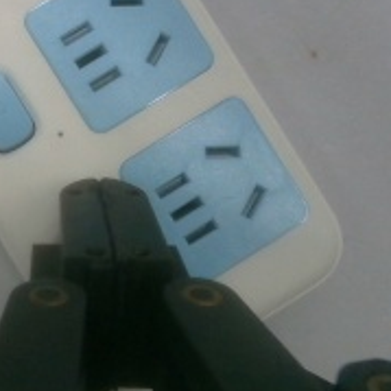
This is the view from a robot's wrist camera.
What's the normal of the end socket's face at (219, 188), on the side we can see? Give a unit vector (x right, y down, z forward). x=0.28, y=0.01, z=-0.96
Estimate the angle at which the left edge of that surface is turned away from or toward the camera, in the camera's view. toward by 19°
